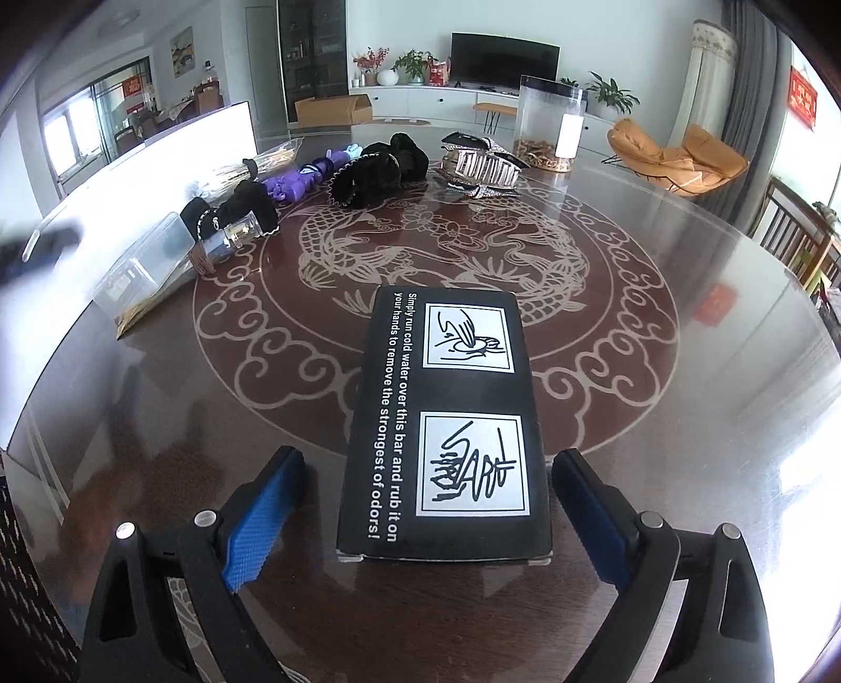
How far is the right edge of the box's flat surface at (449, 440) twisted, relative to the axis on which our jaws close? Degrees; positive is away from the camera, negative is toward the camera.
2
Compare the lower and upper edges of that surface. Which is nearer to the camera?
lower
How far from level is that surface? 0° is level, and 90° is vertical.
2 degrees
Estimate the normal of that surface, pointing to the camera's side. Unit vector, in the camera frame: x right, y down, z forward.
x=0.03, y=-0.64, z=-0.77
